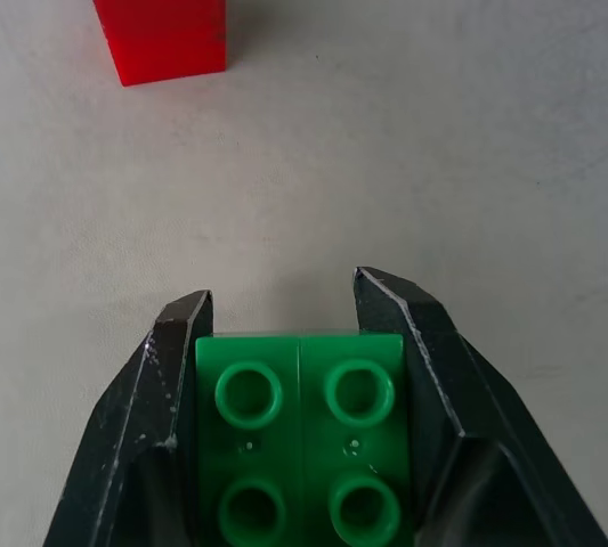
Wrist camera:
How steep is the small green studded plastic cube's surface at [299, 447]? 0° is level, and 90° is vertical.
3°

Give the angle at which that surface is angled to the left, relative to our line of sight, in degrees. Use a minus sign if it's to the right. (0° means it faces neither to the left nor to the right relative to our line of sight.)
-6

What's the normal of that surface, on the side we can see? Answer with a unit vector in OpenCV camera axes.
[0.12, -0.19, -0.97]

